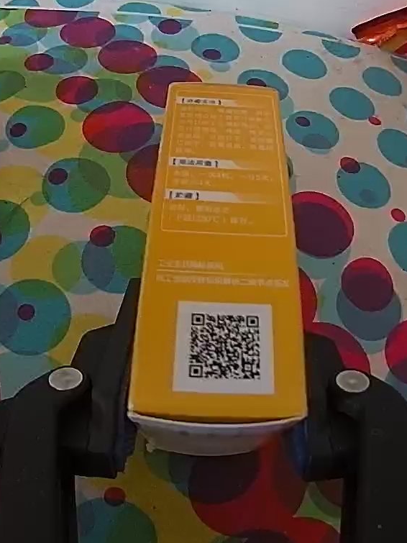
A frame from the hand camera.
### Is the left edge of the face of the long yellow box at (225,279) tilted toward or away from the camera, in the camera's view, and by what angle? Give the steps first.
Normal (right, down, forward): [0.04, -0.47, -0.88]
Result: toward the camera by 5 deg

